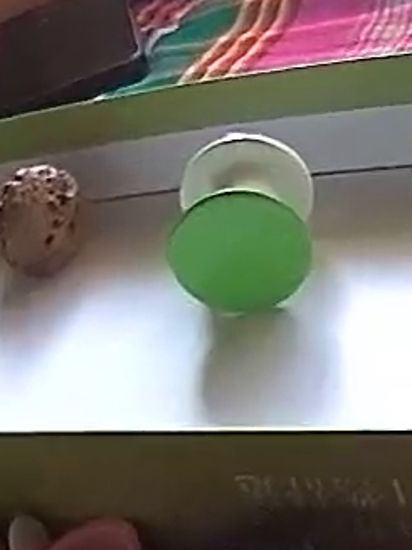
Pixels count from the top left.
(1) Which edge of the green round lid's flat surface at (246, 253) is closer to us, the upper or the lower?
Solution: the upper edge
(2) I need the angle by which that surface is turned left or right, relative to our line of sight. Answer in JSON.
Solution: {"direction": "left", "degrees": 6}
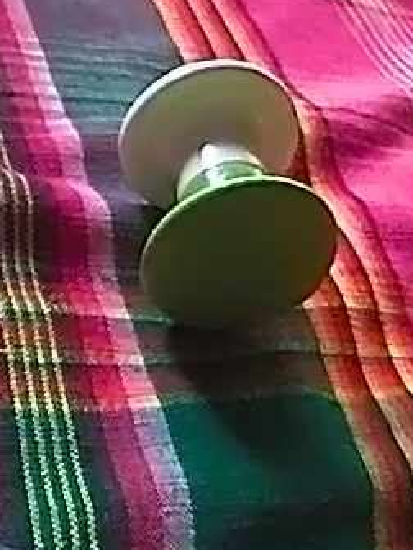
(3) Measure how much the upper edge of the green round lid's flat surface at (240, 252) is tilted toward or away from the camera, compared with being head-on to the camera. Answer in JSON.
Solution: {"direction": "toward", "degrees": 46}
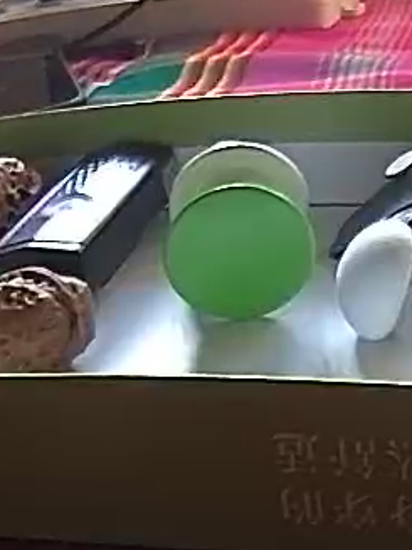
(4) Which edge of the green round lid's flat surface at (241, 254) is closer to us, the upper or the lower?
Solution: the upper edge
